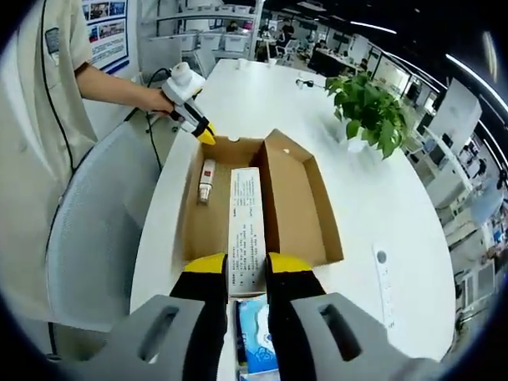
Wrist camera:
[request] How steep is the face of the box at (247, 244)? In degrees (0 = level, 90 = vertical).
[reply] 11 degrees.
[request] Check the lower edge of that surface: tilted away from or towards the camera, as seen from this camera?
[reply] Towards.
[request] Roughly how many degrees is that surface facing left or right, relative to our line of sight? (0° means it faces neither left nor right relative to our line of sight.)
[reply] Left by 4 degrees.
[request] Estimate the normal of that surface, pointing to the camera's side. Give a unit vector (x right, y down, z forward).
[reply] [-0.04, -0.59, -0.81]
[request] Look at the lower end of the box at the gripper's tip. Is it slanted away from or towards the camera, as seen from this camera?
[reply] Towards.
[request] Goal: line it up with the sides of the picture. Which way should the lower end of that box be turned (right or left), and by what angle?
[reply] Turn it right by 1 degree.
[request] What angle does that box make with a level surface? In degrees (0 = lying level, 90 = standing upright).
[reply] 0 degrees.
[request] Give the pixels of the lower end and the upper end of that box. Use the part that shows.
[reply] (245, 299) and (248, 167)
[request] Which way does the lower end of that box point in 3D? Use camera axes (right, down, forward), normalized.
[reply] [0.00, 0.81, -0.58]
